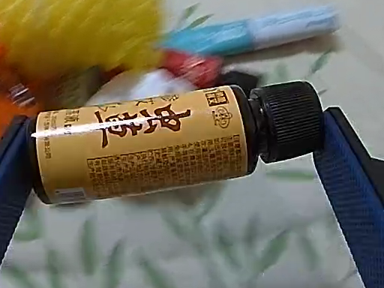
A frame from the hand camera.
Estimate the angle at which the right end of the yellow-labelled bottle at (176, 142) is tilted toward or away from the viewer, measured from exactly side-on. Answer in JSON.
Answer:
{"direction": "away", "degrees": 5}
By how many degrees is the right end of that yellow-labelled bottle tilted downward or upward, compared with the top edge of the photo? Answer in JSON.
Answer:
{"direction": "up", "degrees": 12}
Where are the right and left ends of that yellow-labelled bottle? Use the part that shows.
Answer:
(321, 106) and (29, 169)
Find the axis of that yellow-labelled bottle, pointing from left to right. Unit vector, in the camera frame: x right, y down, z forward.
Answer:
[0.97, -0.22, 0.11]
